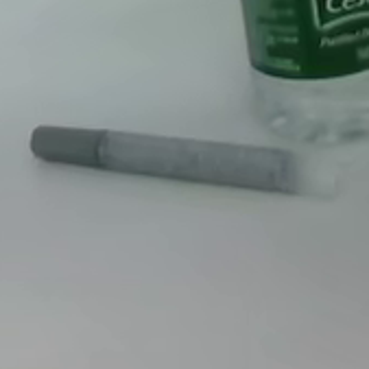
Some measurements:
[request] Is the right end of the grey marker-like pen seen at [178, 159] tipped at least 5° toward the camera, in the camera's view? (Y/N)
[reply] Y
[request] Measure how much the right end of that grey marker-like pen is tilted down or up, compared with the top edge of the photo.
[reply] 7° down.
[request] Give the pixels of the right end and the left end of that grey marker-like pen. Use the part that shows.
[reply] [325, 177] and [31, 142]
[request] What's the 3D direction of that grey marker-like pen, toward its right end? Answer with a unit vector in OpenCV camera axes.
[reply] (0.87, 0.11, -0.48)
